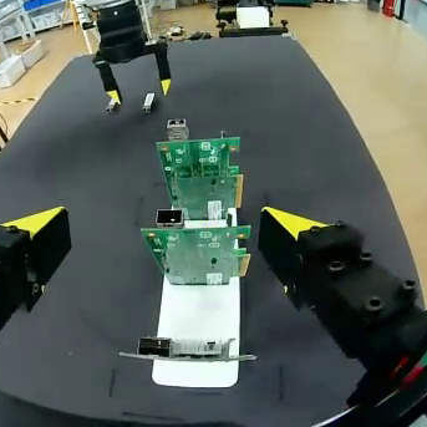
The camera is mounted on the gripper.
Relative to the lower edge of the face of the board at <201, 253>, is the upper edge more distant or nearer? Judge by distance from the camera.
Nearer.
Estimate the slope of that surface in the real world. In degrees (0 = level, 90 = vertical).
90°.
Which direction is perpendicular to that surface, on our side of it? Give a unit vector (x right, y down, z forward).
(0.02, 0.86, -0.51)
